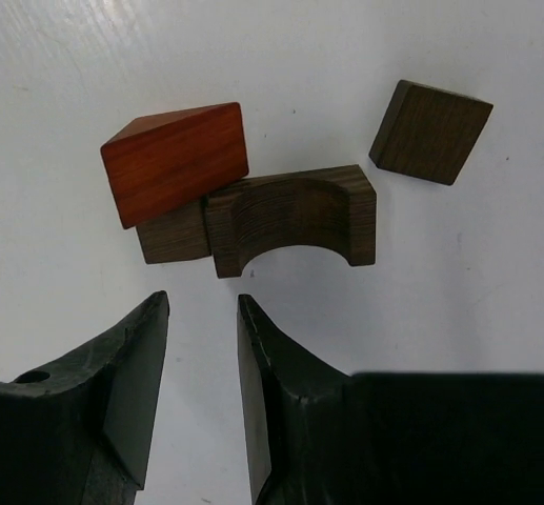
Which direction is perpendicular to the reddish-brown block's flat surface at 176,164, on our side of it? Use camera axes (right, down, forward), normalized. x=0.71, y=0.24, z=-0.66
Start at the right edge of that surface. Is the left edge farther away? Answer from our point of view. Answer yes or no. no
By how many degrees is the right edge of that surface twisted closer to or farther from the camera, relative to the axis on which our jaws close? 39 deg farther from the camera
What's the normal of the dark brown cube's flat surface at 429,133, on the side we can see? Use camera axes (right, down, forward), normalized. x=0.00, y=0.45, z=-0.89
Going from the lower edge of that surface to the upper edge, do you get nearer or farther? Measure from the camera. nearer
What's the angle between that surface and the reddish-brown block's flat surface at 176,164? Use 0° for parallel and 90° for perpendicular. 45 deg
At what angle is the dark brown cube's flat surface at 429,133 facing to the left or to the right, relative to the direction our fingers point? 7 deg to the left
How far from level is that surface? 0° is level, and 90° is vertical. 3 deg
